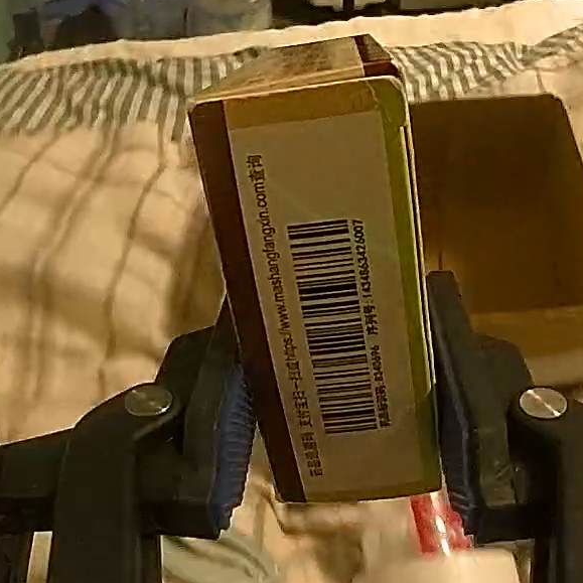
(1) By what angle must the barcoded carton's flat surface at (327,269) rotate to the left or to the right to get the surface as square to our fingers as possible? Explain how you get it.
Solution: Normal (right, down, forward): (-0.11, 0.41, -0.91)
Fingers: (0.07, -0.51, 0.86)
Result: Turn it to the right by 3°
